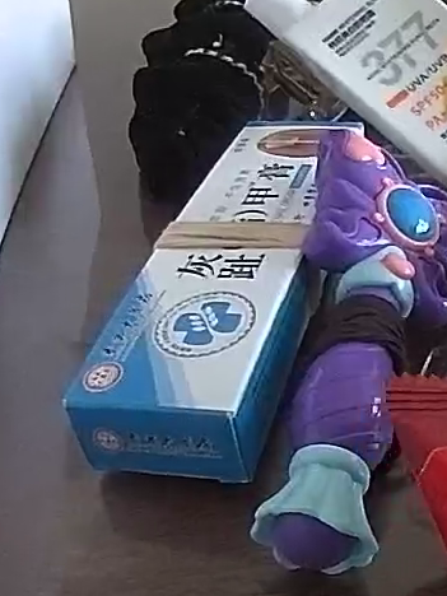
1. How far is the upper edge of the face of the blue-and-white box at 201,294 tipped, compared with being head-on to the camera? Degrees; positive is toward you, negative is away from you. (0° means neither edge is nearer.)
-54
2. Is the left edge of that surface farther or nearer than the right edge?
farther
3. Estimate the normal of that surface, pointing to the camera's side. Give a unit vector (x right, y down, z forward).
(-0.16, -0.79, -0.59)
